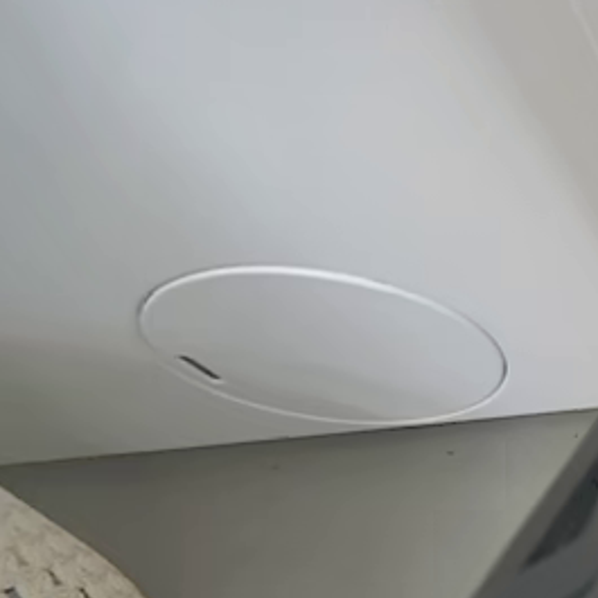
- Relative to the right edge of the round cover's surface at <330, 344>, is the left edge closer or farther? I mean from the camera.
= farther
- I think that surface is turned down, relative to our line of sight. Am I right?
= yes
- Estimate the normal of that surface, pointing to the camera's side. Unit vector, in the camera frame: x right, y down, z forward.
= x=-0.21, y=0.86, z=-0.46
